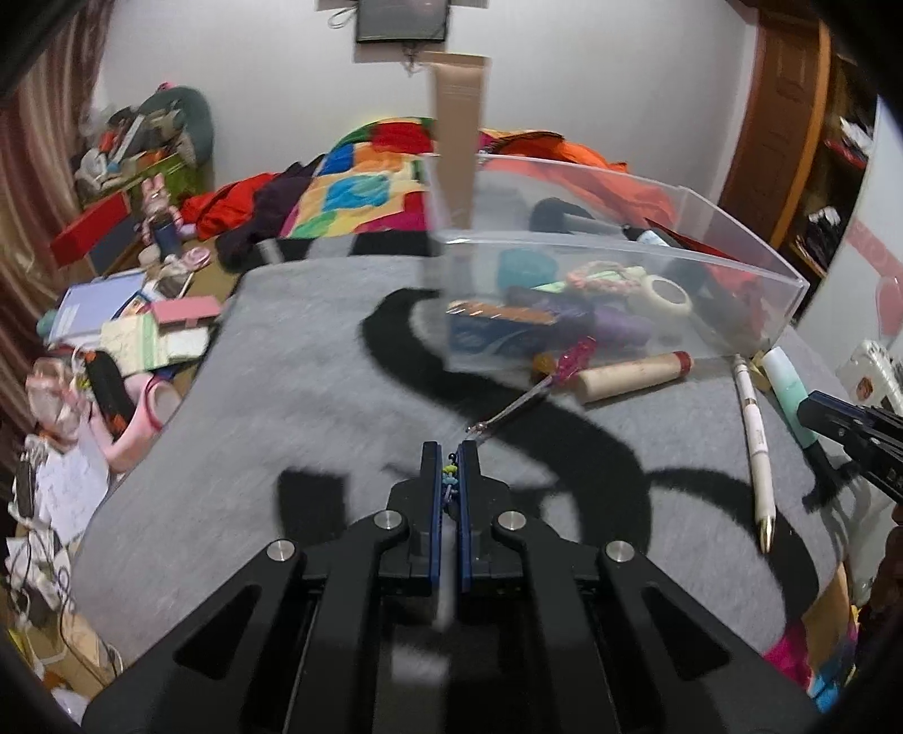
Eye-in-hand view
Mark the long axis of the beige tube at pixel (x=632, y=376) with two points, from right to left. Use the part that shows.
(x=692, y=359) and (x=572, y=391)

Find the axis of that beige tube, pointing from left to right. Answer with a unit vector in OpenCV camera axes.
(0.96, -0.16, 0.23)

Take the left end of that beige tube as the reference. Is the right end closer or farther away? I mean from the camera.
Farther away

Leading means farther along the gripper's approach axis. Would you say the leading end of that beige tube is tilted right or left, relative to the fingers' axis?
Right

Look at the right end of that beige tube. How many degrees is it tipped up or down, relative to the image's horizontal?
15° up

